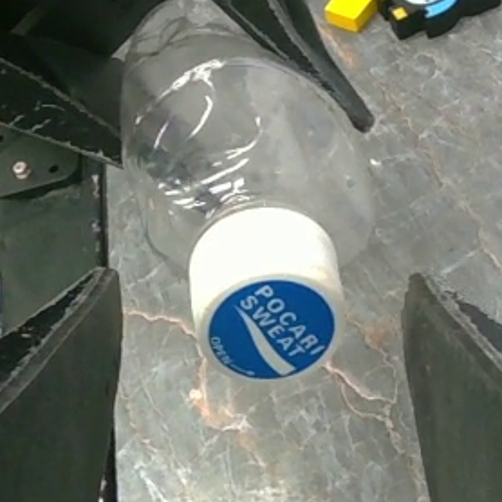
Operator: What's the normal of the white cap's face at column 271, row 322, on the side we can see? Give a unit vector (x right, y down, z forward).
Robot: [0.07, 0.58, -0.81]
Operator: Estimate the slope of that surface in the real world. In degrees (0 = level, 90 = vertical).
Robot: 70 degrees
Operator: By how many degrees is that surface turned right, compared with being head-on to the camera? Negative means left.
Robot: 7
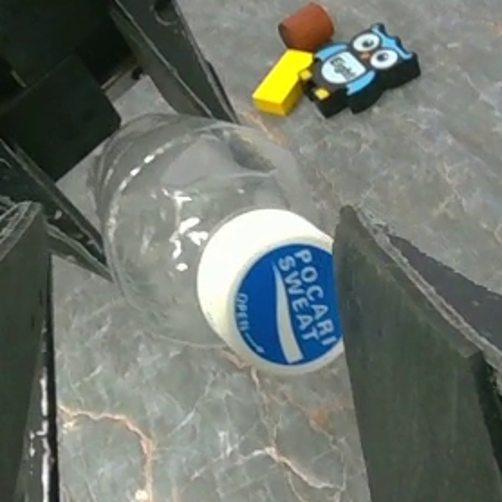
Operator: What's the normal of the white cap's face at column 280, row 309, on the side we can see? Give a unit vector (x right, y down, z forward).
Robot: [0.20, 0.31, -0.93]
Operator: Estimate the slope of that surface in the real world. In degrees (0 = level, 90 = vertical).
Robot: 62 degrees
